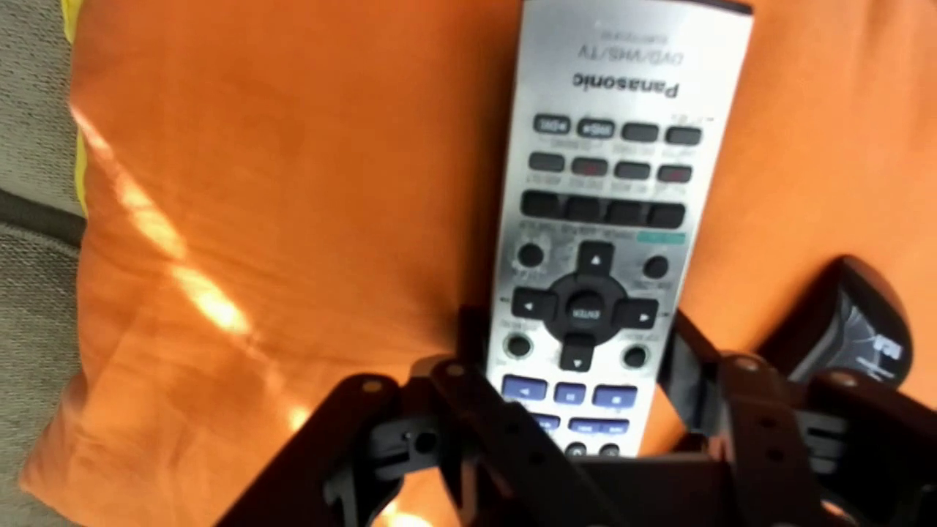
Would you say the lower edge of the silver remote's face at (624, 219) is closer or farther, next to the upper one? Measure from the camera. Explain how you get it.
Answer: Normal (right, down, forward): x=-0.03, y=0.35, z=-0.94
Result: Farther
